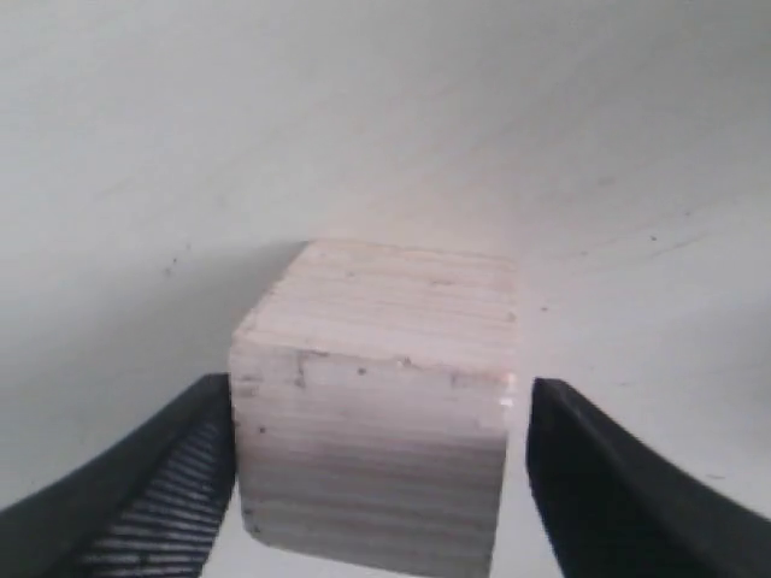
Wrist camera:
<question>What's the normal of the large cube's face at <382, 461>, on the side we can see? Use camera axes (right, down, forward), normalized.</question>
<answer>[-0.18, 0.44, -0.88]</answer>
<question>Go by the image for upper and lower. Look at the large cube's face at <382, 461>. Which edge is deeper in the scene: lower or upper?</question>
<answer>the lower edge</answer>
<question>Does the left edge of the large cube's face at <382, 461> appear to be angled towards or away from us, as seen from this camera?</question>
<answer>away from us</answer>
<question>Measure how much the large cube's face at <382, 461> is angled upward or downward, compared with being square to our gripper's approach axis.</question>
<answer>downward by 3°</answer>
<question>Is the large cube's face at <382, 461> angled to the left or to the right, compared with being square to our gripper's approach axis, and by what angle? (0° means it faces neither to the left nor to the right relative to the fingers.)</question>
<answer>to the left by 11°</answer>
